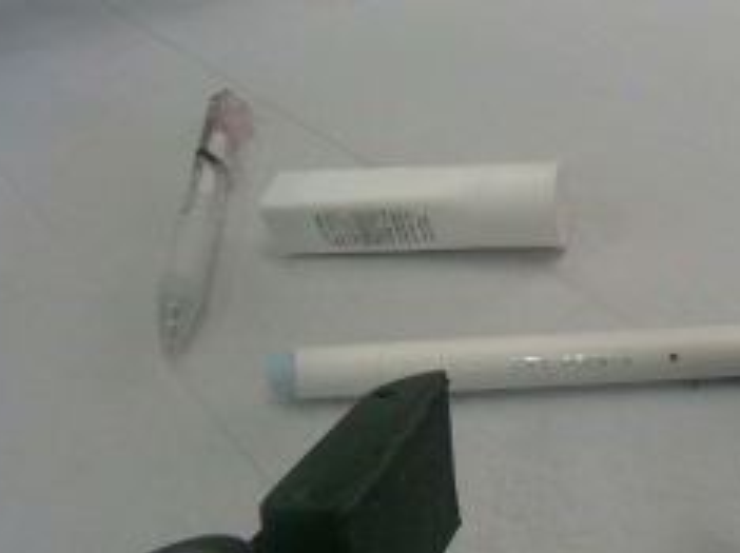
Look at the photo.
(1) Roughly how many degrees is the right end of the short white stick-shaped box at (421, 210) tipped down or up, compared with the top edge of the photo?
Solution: 2 deg up
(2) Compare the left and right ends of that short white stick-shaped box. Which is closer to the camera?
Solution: Right
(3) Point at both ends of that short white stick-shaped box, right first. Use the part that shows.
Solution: (566, 203) and (261, 217)
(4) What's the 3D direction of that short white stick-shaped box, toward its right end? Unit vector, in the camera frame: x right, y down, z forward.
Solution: [0.90, -0.05, -0.44]
